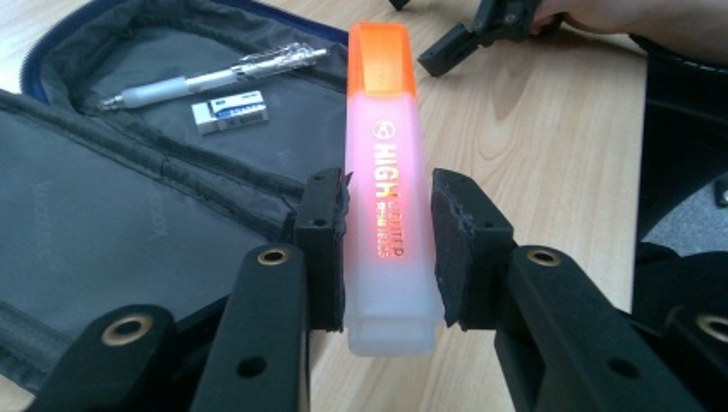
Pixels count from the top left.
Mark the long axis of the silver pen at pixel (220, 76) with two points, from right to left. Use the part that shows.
(326, 48) and (99, 108)
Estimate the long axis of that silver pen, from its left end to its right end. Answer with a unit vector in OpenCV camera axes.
[0.90, -0.35, 0.27]
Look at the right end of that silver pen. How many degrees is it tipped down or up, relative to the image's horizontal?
15 deg up
